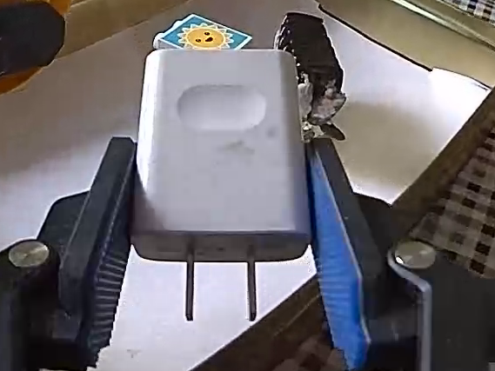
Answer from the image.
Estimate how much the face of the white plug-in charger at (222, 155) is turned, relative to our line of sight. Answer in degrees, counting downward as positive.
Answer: -27
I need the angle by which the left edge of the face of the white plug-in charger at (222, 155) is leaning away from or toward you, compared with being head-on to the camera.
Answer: 2° toward
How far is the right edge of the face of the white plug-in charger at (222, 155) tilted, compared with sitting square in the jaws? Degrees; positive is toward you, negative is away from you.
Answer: -1
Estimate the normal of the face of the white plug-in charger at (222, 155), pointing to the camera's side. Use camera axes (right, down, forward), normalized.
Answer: x=0.07, y=-0.40, z=-0.91
